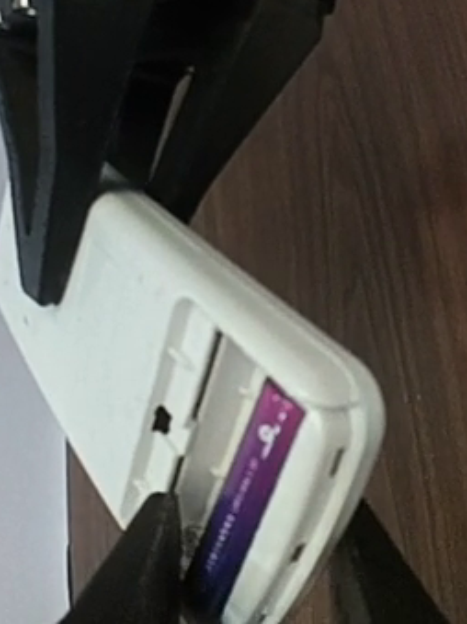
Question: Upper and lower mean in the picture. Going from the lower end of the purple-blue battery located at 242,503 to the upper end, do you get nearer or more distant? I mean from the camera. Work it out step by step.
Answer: Ends: upper 287,388; lower 194,618
Axis, lower to upper (right, down, forward): [0.28, -0.89, -0.37]
Result: Nearer.

